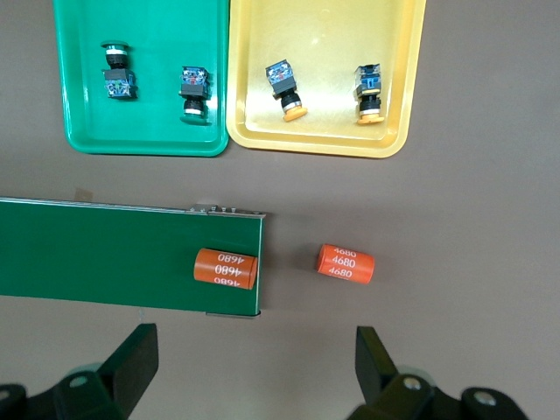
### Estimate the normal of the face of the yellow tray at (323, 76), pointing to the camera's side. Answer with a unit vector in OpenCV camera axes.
(-0.07, 0.19, -0.98)

